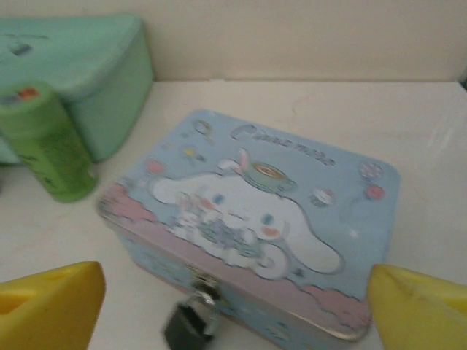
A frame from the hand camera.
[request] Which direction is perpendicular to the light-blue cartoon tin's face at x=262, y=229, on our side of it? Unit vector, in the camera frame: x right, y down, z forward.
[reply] x=-0.04, y=-0.68, z=-0.73
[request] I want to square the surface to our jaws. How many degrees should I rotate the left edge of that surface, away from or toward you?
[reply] Turn it toward me by 2°
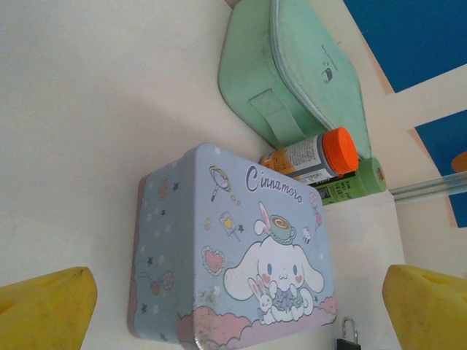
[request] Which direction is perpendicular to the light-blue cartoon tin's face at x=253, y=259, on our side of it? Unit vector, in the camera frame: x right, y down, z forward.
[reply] x=0.73, y=-0.26, z=-0.64
